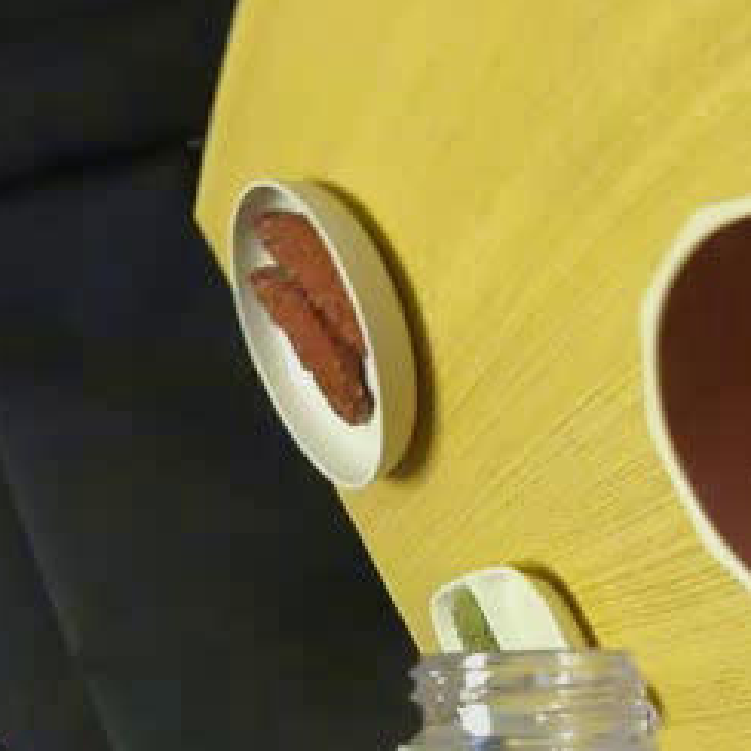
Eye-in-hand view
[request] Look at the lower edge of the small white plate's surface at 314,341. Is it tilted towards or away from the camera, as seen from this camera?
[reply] away
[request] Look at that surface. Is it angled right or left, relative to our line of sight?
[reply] left
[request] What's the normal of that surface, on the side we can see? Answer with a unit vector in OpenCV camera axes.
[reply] [-0.89, 0.25, -0.39]
